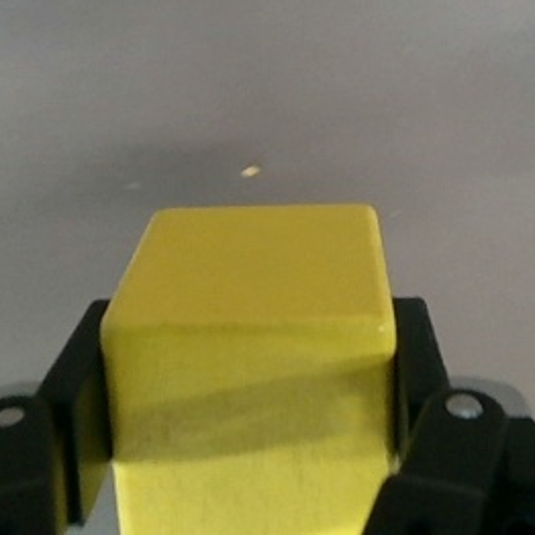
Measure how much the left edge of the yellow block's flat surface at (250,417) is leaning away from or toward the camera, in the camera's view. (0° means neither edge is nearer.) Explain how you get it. Normal (right, down, forward): x=-0.07, y=0.41, z=-0.91
Result: Away from the camera by 6 degrees
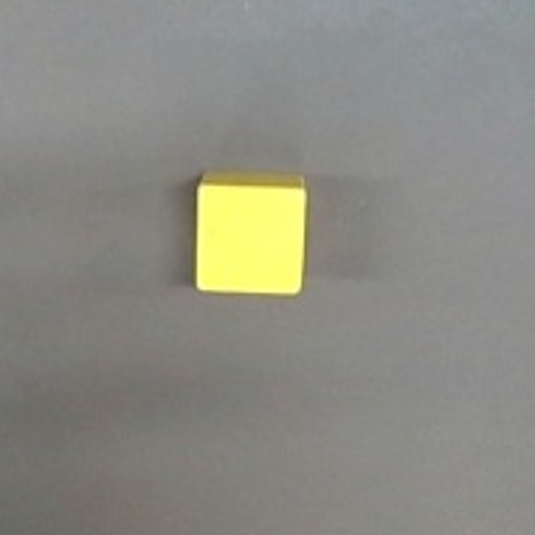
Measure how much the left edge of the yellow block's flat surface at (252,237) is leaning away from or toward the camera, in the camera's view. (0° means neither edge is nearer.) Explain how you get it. Normal (right, down, forward): x=-0.08, y=0.18, z=-0.98
Result: Away from the camera by 6 degrees
